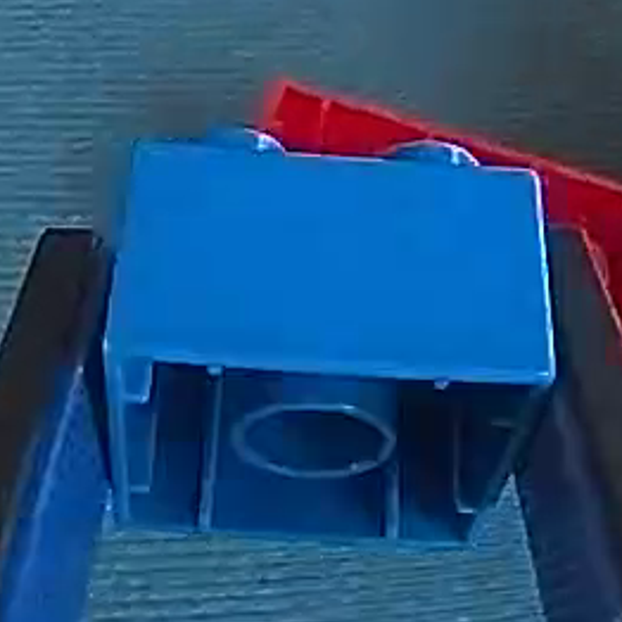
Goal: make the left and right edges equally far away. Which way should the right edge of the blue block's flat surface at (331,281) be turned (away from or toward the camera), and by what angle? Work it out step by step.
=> Normal (right, down, forward): x=0.07, y=-0.49, z=-0.87
Result: turn it toward the camera by 6 degrees
